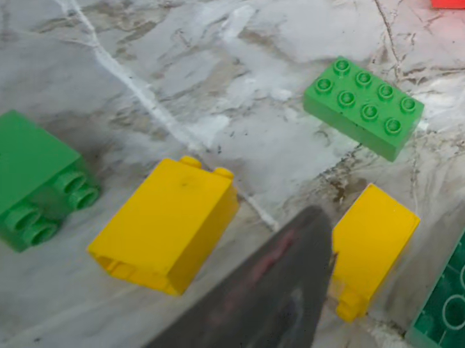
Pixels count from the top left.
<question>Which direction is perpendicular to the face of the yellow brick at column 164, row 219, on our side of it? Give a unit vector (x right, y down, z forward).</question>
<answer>(-0.14, -0.42, -0.90)</answer>
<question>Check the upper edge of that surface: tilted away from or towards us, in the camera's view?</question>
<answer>away</answer>
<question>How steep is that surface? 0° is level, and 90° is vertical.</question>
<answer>1°</answer>
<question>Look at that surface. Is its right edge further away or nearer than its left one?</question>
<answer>nearer</answer>
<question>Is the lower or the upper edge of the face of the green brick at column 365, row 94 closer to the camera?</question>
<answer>lower</answer>
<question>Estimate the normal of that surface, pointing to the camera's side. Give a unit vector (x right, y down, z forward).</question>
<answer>(-0.17, -0.41, -0.90)</answer>
